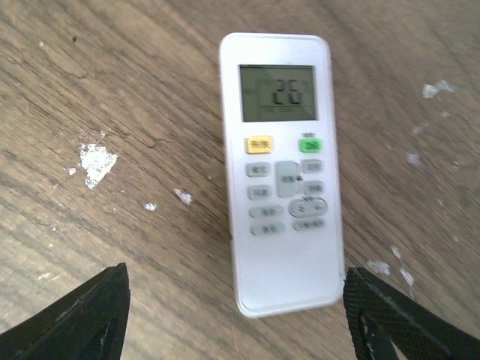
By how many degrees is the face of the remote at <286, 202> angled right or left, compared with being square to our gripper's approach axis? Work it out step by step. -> Normal (right, down, forward): [0.21, -0.02, -0.98]
Fingers: [0.01, -0.42, 0.91]
Result: Right by 14°
